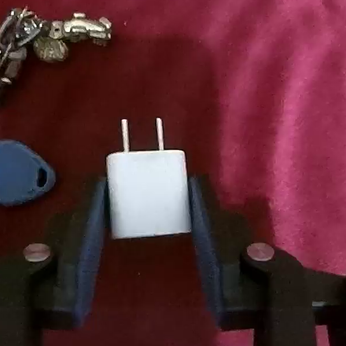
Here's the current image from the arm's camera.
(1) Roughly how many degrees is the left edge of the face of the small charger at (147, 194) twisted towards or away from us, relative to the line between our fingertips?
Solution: 4° towards
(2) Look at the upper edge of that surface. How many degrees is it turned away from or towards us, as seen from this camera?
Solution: 5° away
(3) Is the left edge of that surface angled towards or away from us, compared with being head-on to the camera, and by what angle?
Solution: 4° towards
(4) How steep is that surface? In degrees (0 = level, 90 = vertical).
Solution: 2°
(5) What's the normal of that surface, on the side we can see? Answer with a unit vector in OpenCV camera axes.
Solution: [0.14, -0.14, -0.98]
